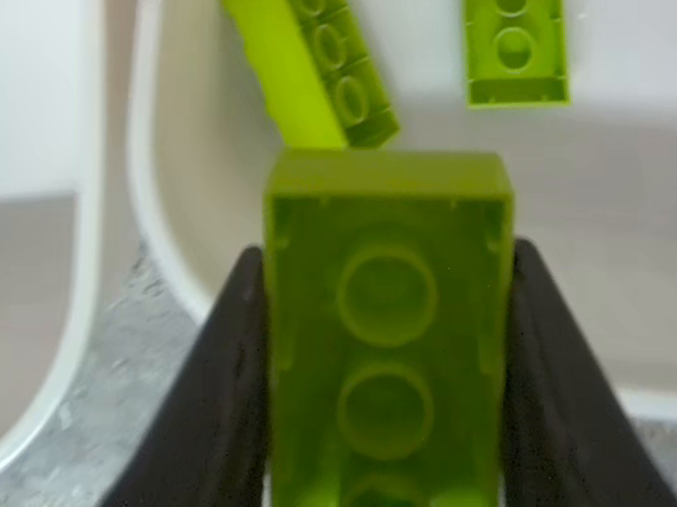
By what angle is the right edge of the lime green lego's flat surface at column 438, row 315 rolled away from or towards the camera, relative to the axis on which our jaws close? 0°
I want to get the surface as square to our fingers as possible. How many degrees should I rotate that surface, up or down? Turn it 30° down
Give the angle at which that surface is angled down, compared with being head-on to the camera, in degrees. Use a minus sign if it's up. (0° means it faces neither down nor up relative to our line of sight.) 26
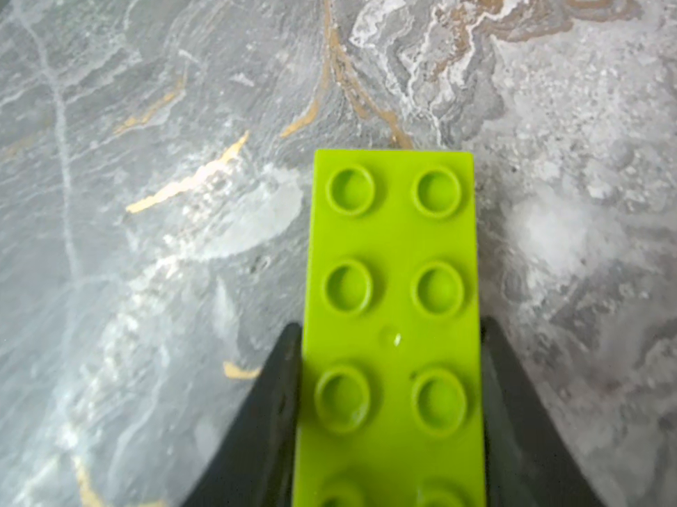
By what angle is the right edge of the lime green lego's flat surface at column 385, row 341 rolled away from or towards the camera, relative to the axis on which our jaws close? 0°
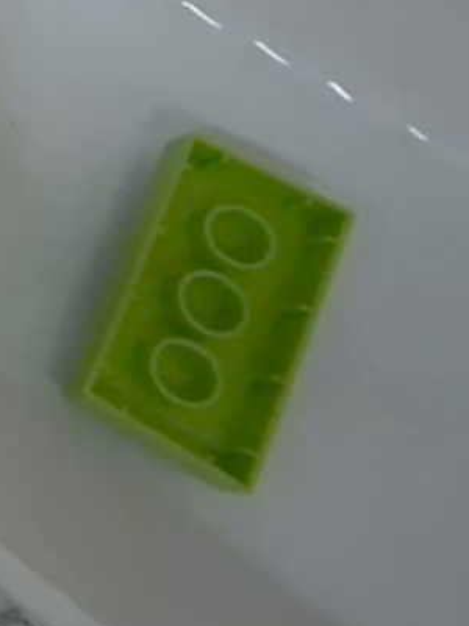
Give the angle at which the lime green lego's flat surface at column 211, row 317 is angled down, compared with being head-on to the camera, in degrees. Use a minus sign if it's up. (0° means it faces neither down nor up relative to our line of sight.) -10
